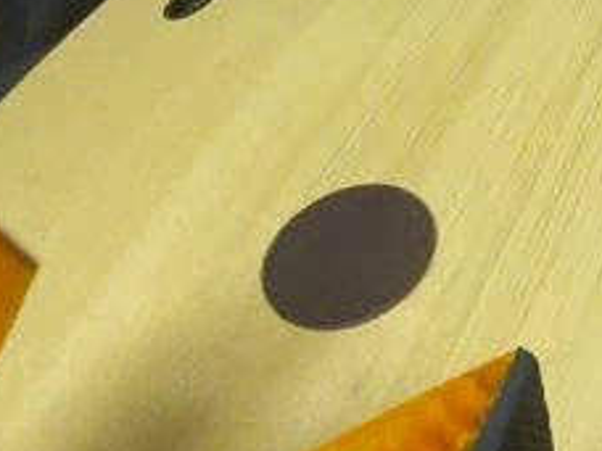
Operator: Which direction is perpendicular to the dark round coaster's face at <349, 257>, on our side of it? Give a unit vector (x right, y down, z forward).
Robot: (-0.49, -0.61, -0.62)
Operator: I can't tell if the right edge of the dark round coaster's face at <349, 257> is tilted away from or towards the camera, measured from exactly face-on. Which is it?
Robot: towards the camera
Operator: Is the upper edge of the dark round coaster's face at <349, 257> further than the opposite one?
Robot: yes
